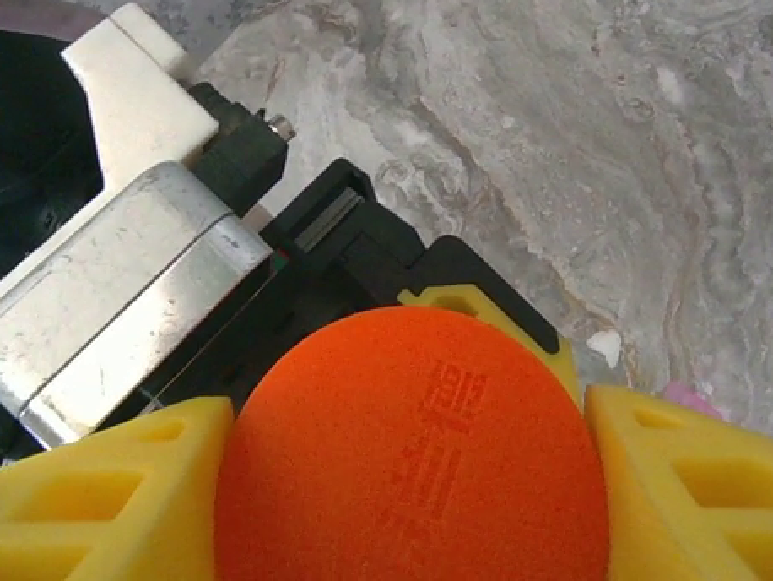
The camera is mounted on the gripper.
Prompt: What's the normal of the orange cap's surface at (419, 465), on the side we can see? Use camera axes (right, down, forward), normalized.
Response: x=-0.04, y=-0.34, z=-0.94

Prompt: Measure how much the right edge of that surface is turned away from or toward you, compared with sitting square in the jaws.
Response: 0 deg

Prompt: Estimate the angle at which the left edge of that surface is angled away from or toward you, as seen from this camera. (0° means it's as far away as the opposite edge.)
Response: 0 deg

